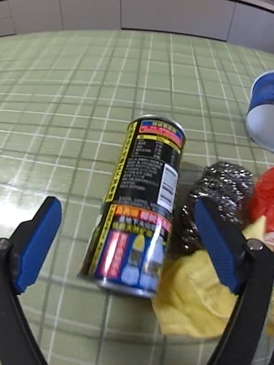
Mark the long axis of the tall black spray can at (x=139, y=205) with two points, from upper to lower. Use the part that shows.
(x=158, y=116) and (x=117, y=292)
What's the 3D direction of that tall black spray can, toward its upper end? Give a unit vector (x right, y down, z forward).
[0.21, -0.85, 0.48]
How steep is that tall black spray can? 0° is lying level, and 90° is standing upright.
1°
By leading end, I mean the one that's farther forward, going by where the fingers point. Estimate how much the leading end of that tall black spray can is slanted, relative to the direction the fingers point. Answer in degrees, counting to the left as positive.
-17
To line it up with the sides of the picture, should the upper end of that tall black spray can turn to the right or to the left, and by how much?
turn it to the left by 13°
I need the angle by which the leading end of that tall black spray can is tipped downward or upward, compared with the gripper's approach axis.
upward by 35°
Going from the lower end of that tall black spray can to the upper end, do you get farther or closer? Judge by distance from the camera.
farther
